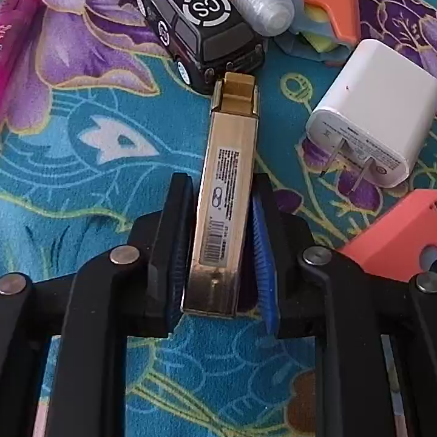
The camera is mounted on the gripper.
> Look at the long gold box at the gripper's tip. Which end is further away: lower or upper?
Upper.
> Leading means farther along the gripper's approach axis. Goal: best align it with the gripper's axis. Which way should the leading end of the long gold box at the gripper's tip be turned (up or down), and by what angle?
Turn it down by 39°.
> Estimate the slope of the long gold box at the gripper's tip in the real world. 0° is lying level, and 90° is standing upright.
3°.
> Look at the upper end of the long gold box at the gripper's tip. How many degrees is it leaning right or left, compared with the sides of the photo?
Right by 7°.
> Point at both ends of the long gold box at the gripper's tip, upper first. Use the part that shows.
239,72 and 207,316
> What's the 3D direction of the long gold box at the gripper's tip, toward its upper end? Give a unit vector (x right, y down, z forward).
x=0.13, y=-0.95, z=0.27
